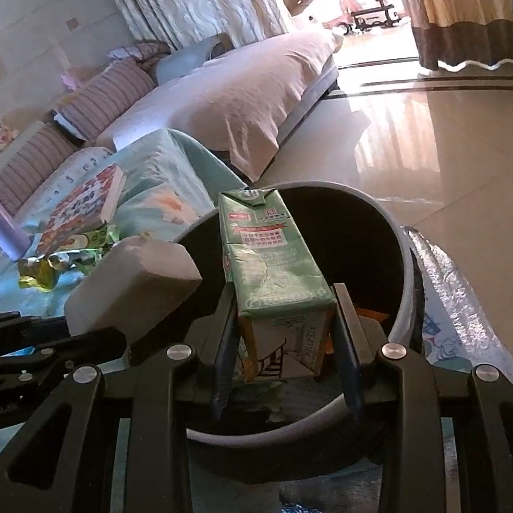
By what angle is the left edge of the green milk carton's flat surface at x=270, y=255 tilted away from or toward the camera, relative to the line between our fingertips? 0 degrees.
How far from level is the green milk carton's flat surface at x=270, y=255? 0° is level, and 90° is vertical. 23 degrees.
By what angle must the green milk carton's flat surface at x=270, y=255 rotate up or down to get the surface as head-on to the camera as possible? Turn it down by 53 degrees.
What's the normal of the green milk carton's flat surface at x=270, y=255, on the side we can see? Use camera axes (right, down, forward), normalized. (-0.05, -0.80, -0.60)
